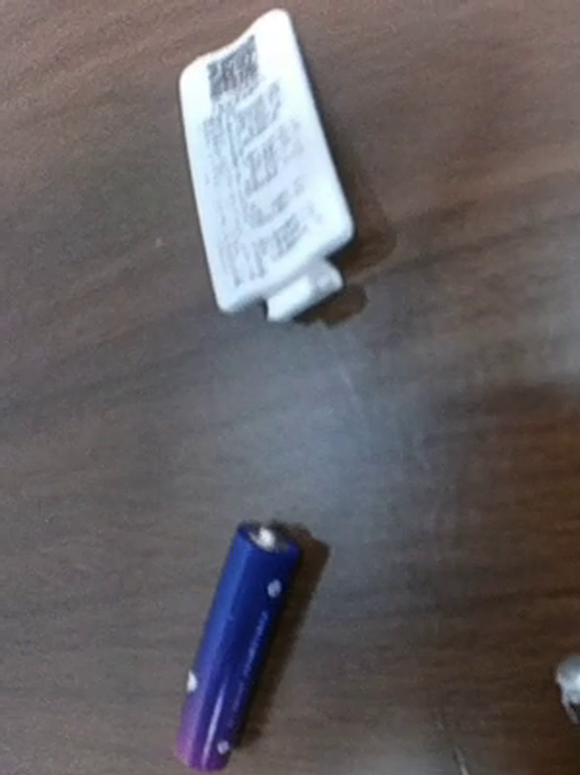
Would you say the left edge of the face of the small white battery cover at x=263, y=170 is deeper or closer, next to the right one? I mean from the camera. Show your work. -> Normal (right, down, forward): (-0.52, -0.19, -0.83)
Result: deeper
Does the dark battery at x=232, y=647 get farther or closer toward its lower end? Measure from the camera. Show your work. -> Ends: lower x=196, y=769; upper x=275, y=528
Axis, upper to lower (right, down, forward): (-0.42, 0.89, 0.15)
Result: farther
